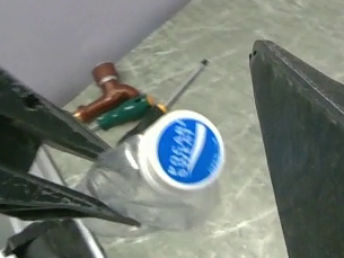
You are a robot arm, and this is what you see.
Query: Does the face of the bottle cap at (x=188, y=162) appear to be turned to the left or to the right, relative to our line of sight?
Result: Right.
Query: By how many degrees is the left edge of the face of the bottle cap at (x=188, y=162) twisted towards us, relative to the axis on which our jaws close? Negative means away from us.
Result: 11
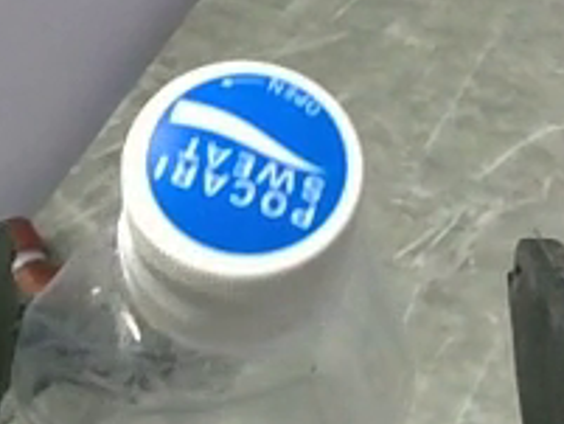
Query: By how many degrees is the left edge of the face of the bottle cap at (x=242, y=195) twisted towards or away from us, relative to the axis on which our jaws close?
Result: Towards by 5 deg.
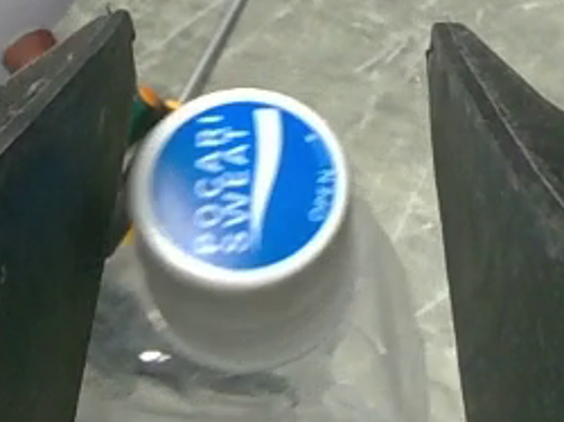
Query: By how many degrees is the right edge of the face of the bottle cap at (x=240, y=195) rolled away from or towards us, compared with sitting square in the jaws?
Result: Towards by 3 deg.
